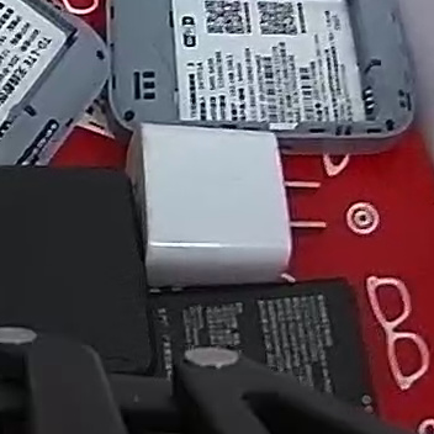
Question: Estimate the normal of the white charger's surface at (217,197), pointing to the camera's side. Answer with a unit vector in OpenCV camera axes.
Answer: (0.30, -0.45, -0.84)

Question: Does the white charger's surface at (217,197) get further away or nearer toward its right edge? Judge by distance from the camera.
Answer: Further away.

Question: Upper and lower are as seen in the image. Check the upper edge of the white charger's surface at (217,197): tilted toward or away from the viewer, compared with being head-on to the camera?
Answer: Away.

